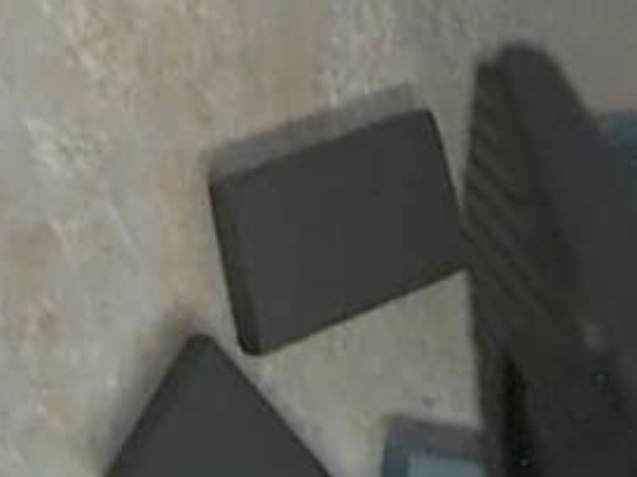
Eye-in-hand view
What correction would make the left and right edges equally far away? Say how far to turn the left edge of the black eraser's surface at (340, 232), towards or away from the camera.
Turn it away from the camera by 29°.
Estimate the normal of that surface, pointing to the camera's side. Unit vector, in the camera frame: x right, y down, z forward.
x=0.48, y=-0.02, z=-0.88
